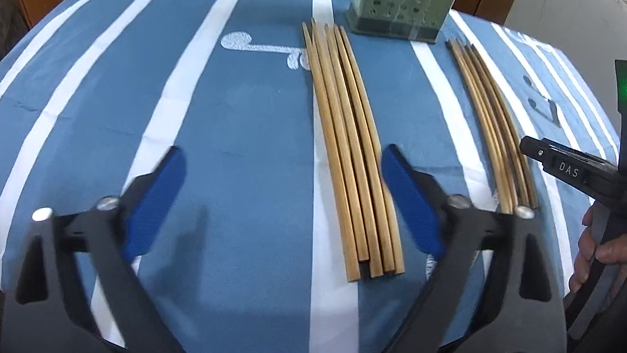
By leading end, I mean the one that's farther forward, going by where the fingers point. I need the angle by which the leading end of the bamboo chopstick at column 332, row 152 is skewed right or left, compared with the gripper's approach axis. 3° left
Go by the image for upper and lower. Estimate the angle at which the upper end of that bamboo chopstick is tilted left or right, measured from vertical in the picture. 11° left
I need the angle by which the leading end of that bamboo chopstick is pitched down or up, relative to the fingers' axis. 28° up
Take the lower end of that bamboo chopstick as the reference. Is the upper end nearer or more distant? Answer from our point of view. more distant
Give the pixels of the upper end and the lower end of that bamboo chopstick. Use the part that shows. column 305, row 22 and column 353, row 280
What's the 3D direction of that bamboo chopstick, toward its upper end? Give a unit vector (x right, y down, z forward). (-0.12, -0.90, 0.43)
